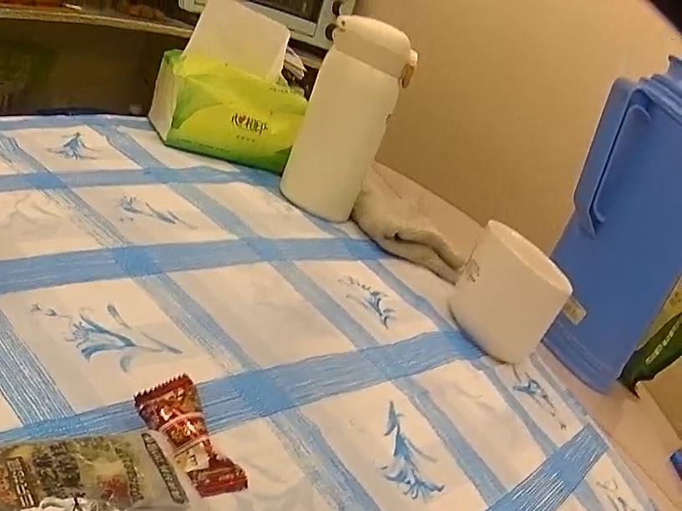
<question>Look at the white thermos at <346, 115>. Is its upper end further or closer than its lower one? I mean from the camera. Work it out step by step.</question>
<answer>Ends: upper <384, 22>; lower <304, 211>
Axis, lower to upper (right, down, forward): x=0.47, y=-0.81, z=-0.35
Result: Closer</answer>
